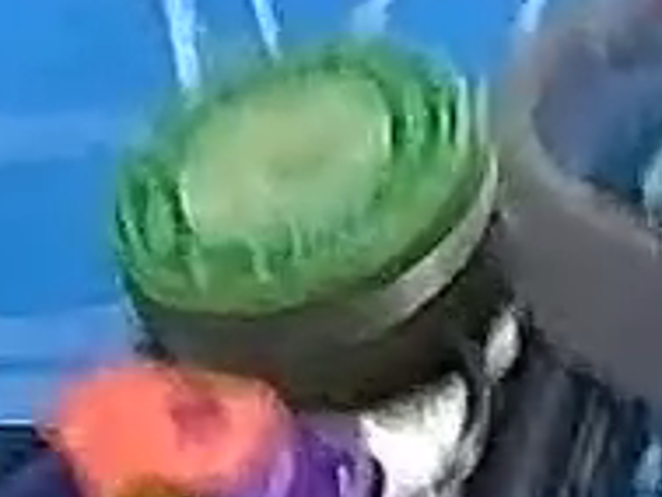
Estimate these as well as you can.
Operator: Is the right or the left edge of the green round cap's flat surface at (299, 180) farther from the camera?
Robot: left
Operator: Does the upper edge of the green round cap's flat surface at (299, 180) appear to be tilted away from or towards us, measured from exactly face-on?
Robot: away
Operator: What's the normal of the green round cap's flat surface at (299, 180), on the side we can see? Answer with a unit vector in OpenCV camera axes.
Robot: x=-0.30, y=-0.68, z=-0.67
